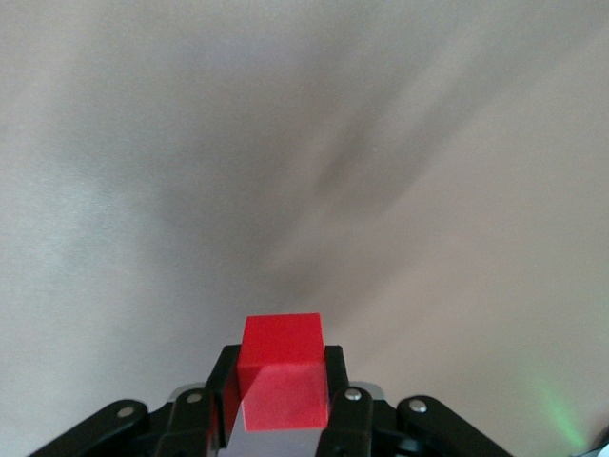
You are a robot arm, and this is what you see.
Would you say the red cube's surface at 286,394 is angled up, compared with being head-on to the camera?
no
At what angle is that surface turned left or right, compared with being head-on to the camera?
4 degrees left
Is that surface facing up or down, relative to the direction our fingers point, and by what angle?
7 degrees down
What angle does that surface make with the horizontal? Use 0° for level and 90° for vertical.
21 degrees
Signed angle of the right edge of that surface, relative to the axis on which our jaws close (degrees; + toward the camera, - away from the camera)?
1
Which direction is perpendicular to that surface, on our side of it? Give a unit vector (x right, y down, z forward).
[-0.01, 0.24, -0.97]
